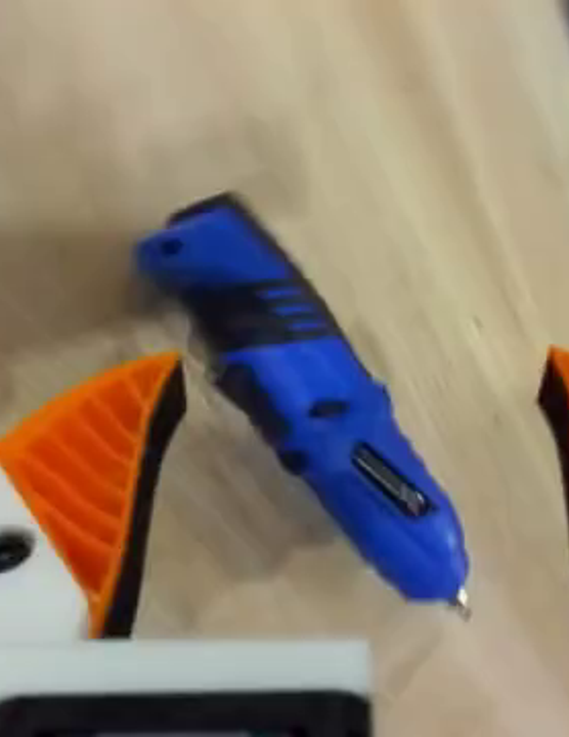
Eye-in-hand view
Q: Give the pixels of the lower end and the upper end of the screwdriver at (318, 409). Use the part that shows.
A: (464, 611) and (175, 212)
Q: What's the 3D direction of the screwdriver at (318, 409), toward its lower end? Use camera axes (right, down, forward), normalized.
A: x=0.57, y=0.79, z=0.22
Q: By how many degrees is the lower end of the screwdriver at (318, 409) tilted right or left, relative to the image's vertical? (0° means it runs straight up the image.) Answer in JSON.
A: {"direction": "right", "degrees": 36}
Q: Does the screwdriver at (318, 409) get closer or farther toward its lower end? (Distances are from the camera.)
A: farther
